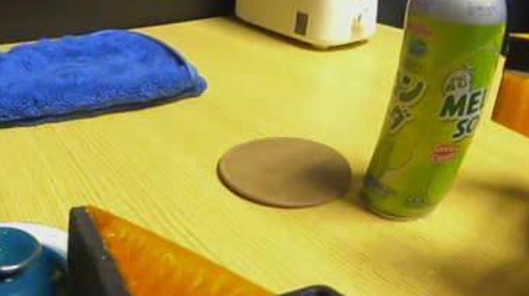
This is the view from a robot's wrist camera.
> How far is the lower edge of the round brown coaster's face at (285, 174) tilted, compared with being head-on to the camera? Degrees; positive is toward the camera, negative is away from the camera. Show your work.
Normal (right, down, forward): x=0.15, y=-0.88, z=-0.46
Result: 59
